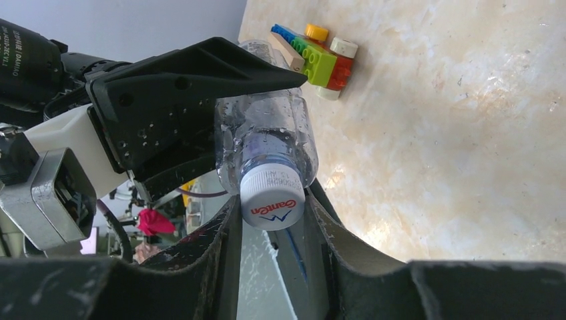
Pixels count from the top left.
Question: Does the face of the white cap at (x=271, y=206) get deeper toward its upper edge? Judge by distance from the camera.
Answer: nope

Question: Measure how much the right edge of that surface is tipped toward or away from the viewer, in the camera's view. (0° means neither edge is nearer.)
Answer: away by 3°

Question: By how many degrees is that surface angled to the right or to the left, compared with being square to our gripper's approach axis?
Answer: right by 3°

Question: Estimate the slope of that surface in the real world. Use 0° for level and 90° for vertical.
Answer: 72°

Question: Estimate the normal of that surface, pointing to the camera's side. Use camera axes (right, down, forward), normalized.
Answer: x=0.06, y=0.58, z=-0.81

